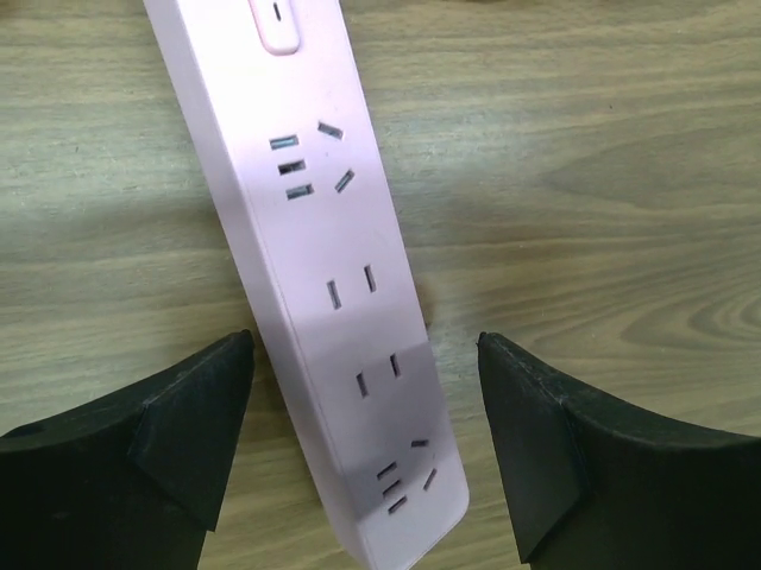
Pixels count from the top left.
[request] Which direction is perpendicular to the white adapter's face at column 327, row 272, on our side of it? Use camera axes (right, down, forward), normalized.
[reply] [0.54, 0.04, -0.84]
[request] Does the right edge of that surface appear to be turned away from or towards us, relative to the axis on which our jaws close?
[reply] Away
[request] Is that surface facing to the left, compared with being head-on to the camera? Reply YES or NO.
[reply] NO
